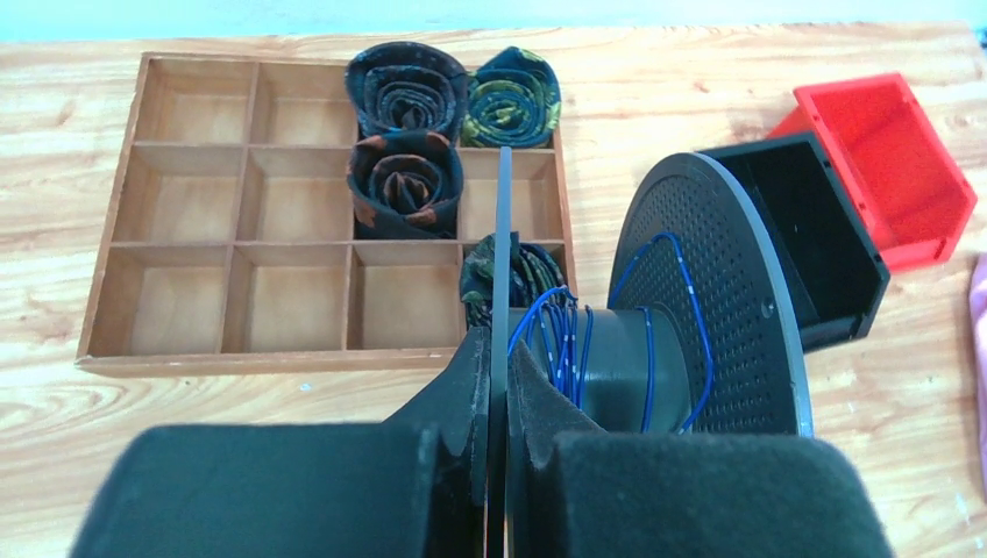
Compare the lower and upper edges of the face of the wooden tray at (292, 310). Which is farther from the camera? Upper
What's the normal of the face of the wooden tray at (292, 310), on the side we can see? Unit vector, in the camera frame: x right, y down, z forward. (0.11, -0.34, -0.94)
